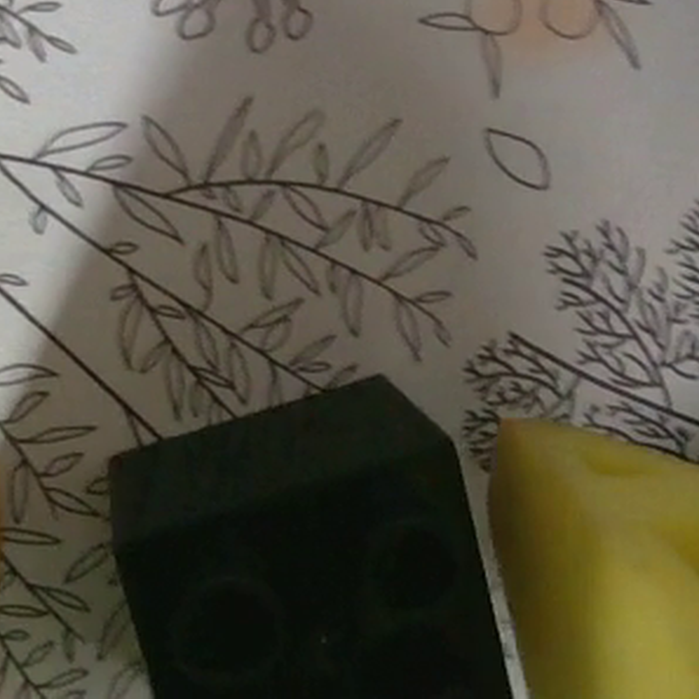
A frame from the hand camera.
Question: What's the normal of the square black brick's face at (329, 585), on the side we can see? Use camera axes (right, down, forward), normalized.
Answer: [0.27, 0.21, -0.94]

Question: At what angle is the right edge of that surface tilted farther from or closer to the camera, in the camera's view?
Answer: 15° farther

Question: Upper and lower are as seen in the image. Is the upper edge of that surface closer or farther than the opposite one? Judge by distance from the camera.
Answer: closer

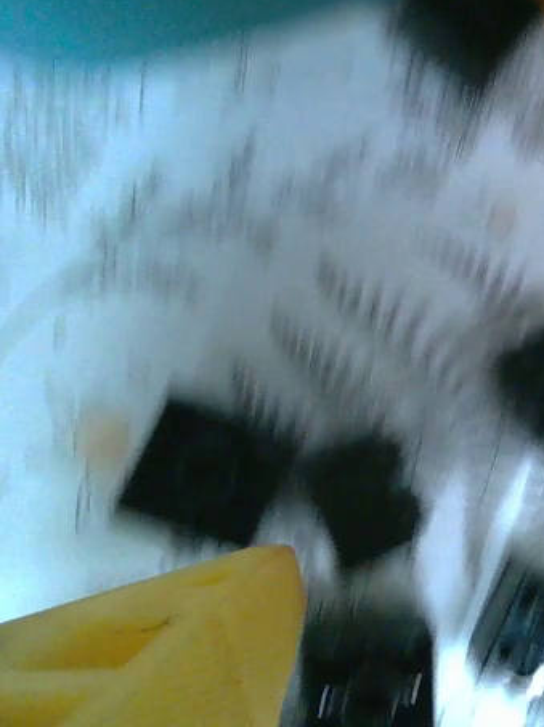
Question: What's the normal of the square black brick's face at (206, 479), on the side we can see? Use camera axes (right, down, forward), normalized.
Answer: [-0.14, -0.06, -0.99]

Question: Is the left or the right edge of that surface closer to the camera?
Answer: right

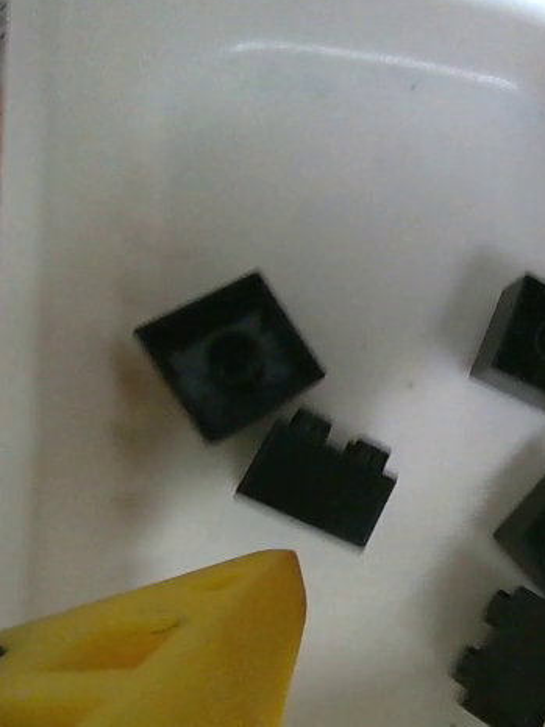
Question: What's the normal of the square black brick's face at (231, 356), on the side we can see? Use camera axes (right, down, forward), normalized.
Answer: [-0.03, -0.18, -0.98]

